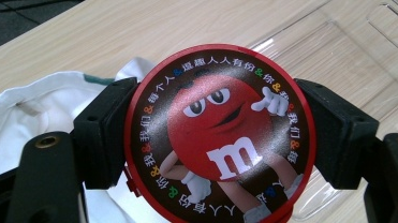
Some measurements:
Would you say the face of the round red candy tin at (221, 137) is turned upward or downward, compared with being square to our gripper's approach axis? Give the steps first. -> Normal (right, down, forward): (0.00, -0.13, -0.99)
Fingers: (0.00, -0.39, 0.92)
Result: Upward
